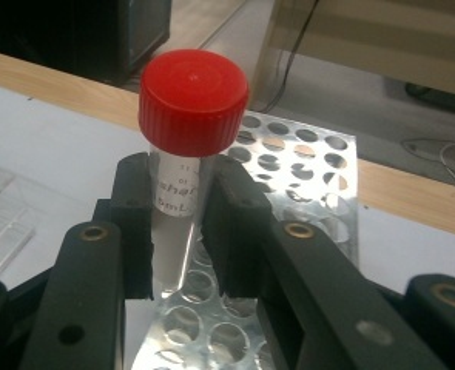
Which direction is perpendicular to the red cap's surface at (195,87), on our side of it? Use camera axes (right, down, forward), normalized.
(0.20, -0.48, -0.86)

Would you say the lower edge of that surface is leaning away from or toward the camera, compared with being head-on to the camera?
toward the camera

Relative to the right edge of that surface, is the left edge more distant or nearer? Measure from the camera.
nearer

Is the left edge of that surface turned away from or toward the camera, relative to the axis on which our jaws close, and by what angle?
0 degrees

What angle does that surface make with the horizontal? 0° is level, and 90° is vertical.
15 degrees

